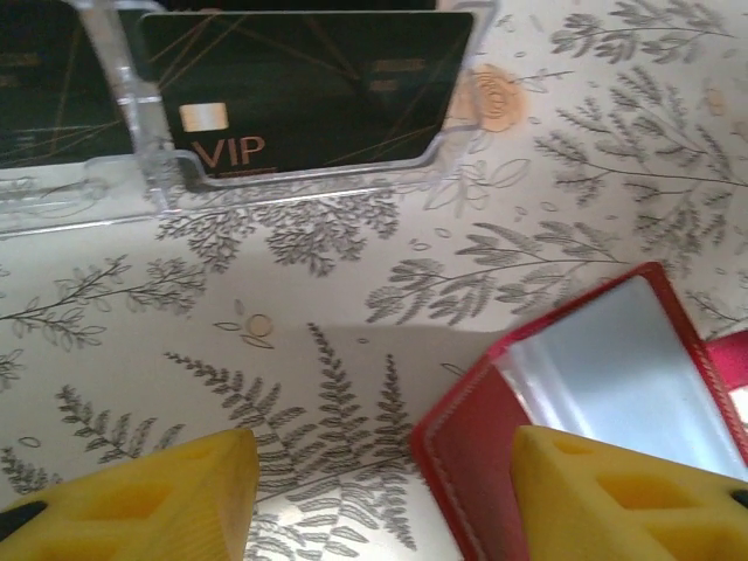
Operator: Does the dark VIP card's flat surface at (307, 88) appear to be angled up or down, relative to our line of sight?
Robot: Down.
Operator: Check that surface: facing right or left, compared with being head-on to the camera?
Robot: Right.
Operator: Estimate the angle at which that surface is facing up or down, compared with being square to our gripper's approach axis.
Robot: 33 degrees down.
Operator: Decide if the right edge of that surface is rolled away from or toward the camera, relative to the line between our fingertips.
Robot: Away.
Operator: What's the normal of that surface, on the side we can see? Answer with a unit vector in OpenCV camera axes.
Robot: (0.29, 0.81, -0.50)
